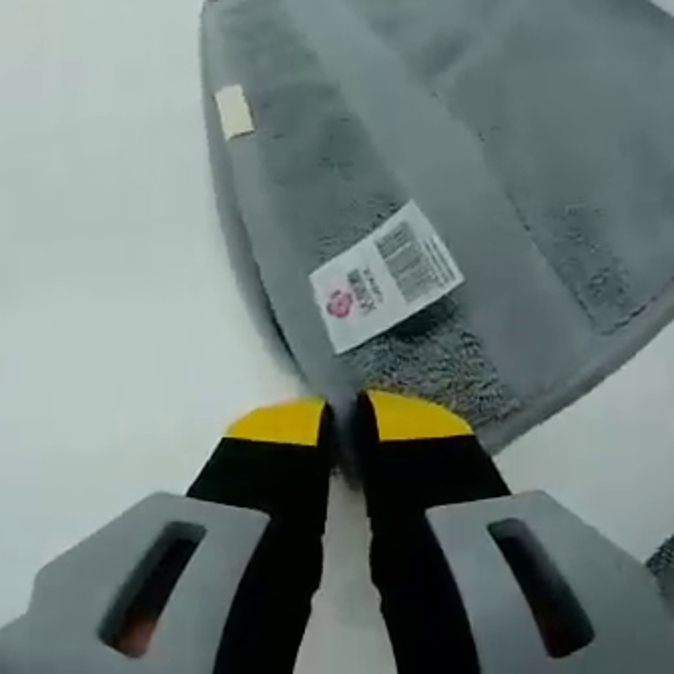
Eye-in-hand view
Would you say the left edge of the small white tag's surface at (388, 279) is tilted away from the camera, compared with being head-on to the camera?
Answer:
yes
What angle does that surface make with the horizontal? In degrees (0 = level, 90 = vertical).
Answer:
27°
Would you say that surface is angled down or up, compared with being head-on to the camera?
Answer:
up
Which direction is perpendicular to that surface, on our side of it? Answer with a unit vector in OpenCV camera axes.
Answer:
(-0.52, -0.15, -0.84)
